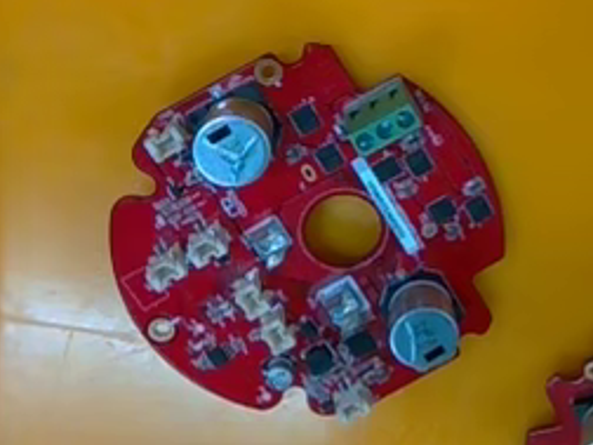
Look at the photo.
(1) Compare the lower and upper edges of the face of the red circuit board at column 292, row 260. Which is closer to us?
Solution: Upper.
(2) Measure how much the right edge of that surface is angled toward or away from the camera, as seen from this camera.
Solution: 4° toward.
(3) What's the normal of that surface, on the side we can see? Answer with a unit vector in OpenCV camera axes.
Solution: x=-0.06, y=0.41, z=-0.91
